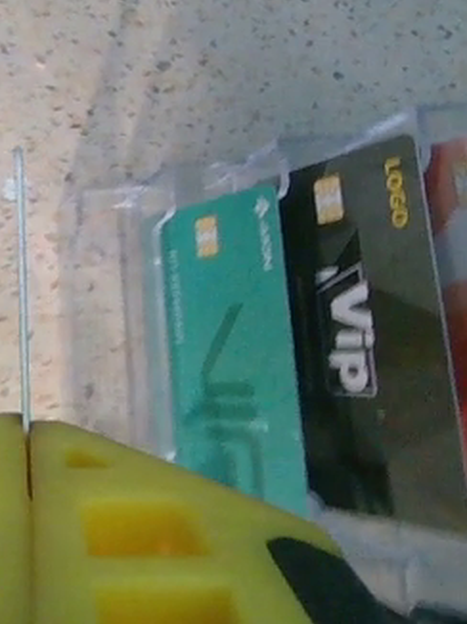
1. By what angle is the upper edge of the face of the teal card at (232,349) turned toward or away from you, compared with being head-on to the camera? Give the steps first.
Normal (right, down, forward): x=-0.68, y=0.02, z=-0.73
Result: 4° toward
